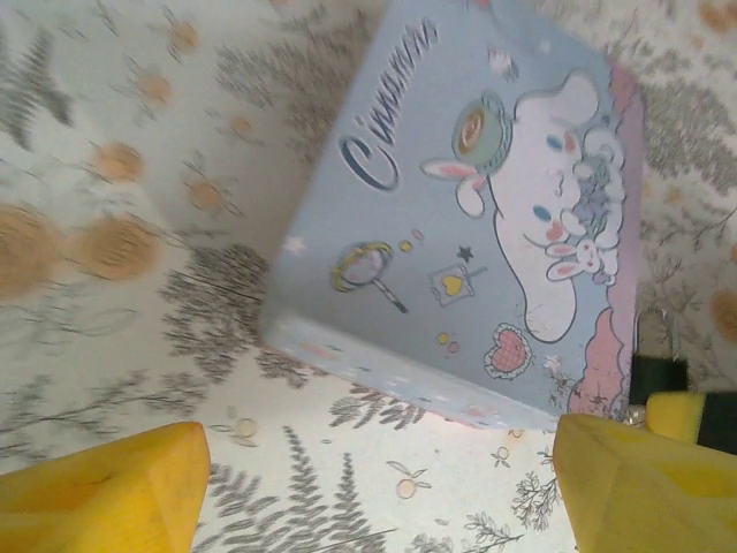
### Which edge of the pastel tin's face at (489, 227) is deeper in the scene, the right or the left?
Right.

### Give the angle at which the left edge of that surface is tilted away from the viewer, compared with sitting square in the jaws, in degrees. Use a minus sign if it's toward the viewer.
-20

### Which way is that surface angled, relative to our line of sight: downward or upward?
Up.

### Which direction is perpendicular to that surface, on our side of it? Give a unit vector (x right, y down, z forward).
(0.32, -0.29, -0.90)

